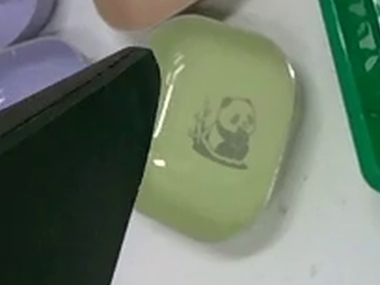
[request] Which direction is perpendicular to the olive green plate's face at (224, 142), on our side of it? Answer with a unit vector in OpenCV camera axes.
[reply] [-0.59, -0.05, -0.80]
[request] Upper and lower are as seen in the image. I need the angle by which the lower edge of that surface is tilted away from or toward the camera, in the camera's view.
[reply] Toward the camera by 3°.
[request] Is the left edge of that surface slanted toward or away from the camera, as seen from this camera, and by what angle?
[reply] Away from the camera by 34°.
